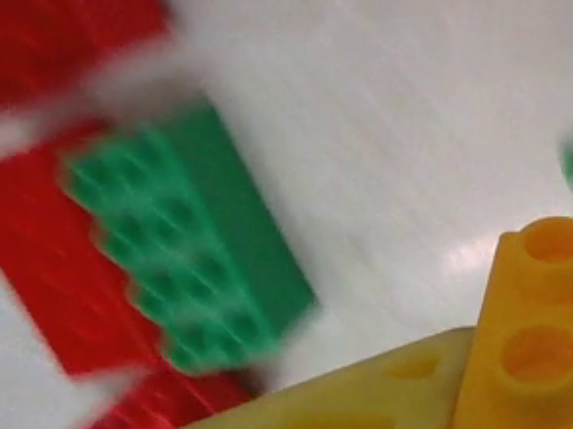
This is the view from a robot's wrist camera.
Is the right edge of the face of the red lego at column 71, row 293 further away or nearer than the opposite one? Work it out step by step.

Normal (right, down, forward): x=-0.48, y=0.46, z=-0.75
Result: nearer

